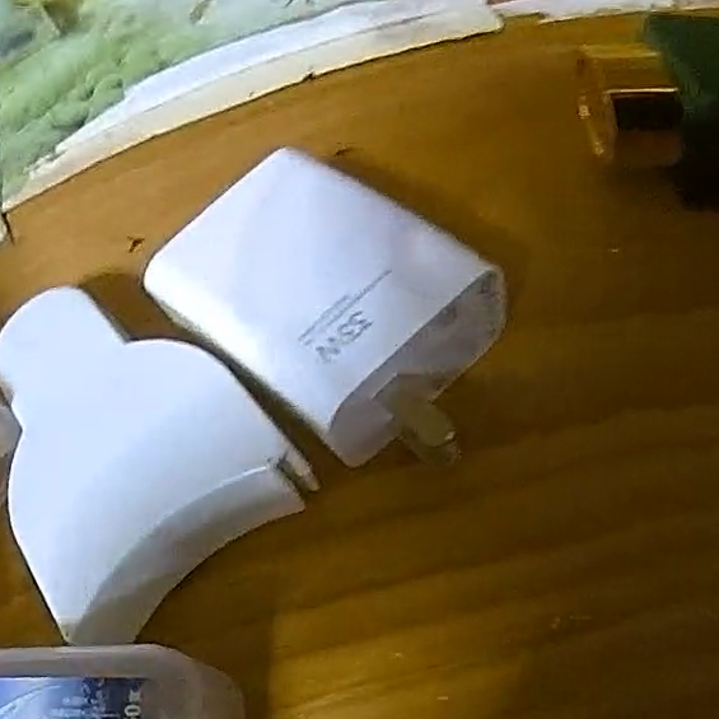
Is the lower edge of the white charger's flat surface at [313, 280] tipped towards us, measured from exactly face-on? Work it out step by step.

Normal (right, down, forward): (-0.20, -0.46, -0.86)
Result: Yes.

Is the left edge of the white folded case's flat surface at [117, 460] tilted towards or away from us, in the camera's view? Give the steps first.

Normal (right, down, forward): (-0.24, -0.55, -0.80)
Result: Away from us.

